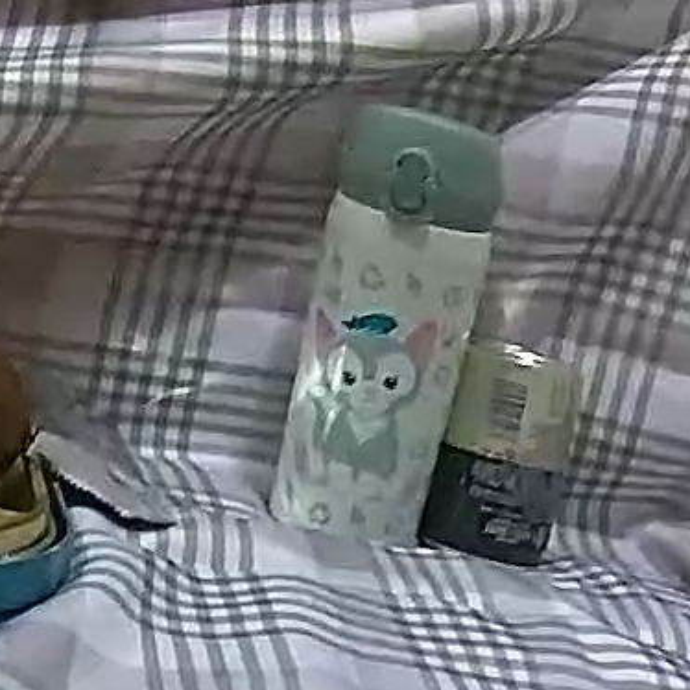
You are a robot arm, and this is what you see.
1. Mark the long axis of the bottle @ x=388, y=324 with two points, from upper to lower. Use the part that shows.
x=431, y=114 and x=339, y=537
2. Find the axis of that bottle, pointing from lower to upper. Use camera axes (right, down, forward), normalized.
[0.21, -0.94, -0.25]
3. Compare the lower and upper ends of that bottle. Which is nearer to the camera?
Upper
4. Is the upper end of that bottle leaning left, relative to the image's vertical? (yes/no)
No
